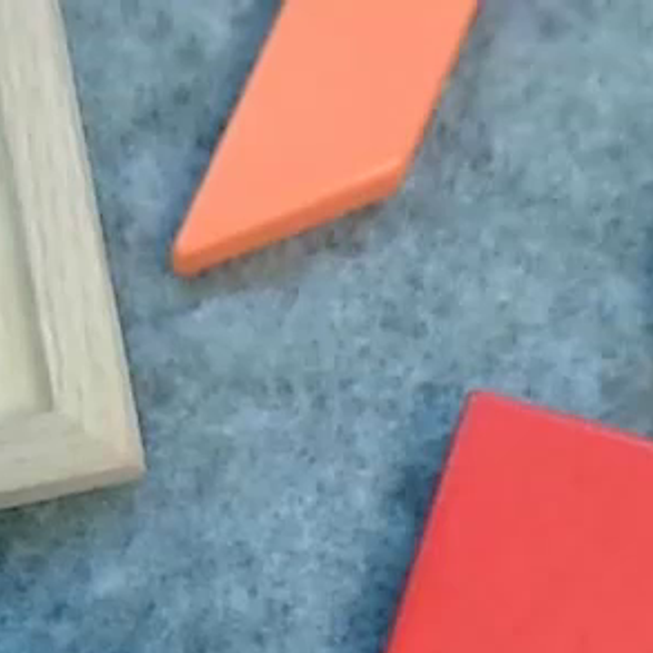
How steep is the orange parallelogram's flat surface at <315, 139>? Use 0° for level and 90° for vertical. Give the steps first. Normal (right, down, forward): [0.01, -0.36, -0.93]
Up: [0.03, -0.35, -0.94]
Result: 1°
